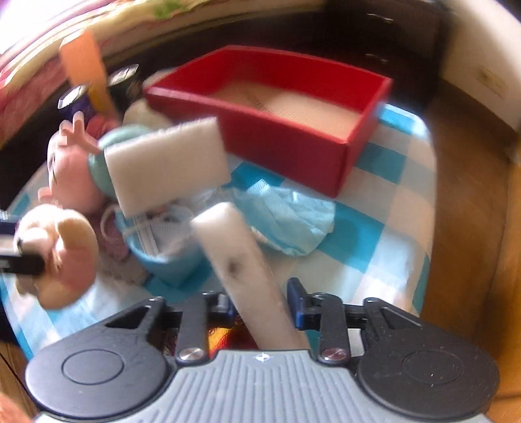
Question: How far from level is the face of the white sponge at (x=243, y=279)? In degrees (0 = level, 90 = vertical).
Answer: 29°

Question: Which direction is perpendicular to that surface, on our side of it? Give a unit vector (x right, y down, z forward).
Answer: x=0.02, y=-0.12, z=-0.99

